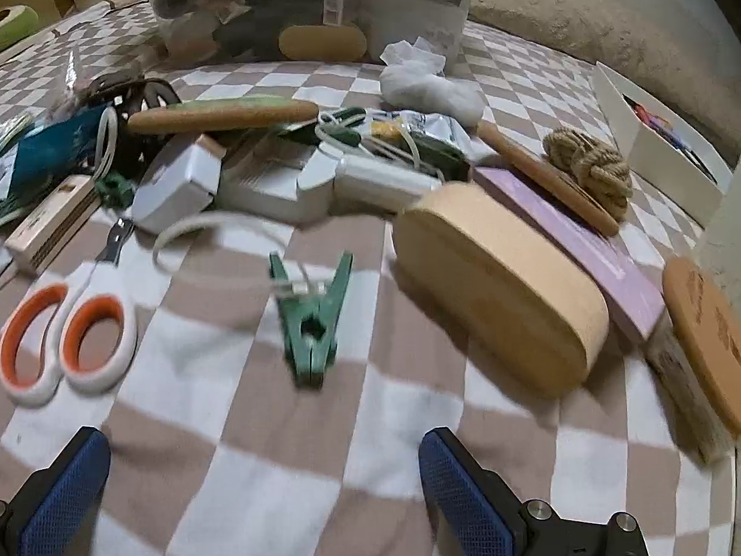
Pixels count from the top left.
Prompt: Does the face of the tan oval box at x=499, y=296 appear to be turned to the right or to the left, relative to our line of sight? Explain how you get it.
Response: Normal (right, down, forward): x=-0.68, y=0.45, z=-0.58
Result: Left

